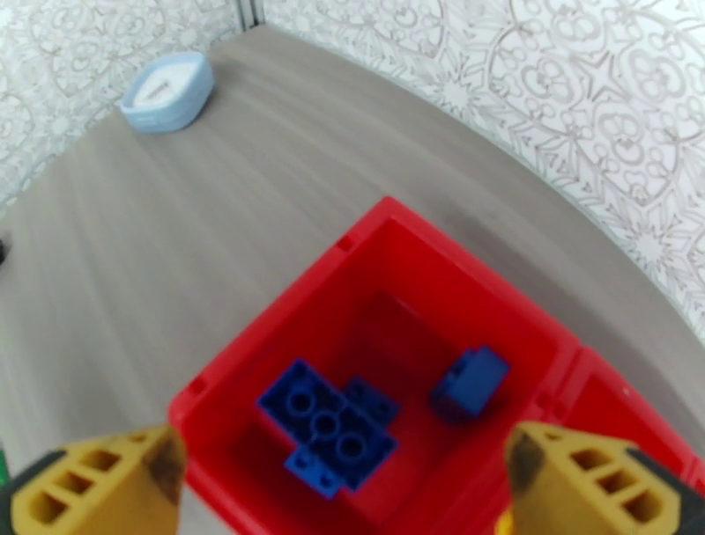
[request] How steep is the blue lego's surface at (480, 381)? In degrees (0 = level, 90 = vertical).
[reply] 3°
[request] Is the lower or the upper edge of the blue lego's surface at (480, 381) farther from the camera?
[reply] upper
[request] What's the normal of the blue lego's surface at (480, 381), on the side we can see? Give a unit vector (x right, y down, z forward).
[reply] (-0.06, -0.43, -0.90)
